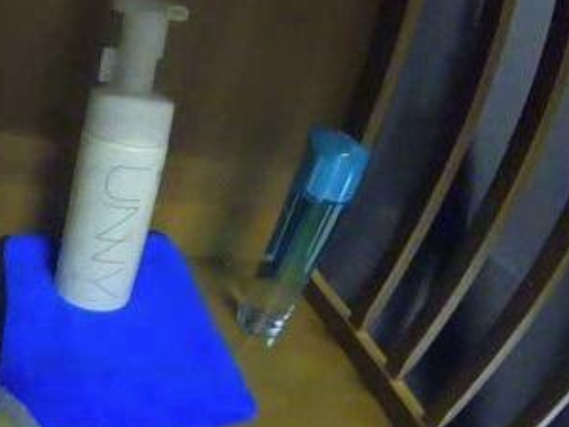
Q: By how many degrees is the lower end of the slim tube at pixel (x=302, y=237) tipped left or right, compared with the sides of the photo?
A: 25 degrees left.
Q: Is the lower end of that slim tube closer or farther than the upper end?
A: Farther.
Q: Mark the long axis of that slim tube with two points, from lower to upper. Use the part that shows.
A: (x=251, y=337) and (x=345, y=134)
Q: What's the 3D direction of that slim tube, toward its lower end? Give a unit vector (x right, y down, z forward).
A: [-0.33, 0.85, 0.41]
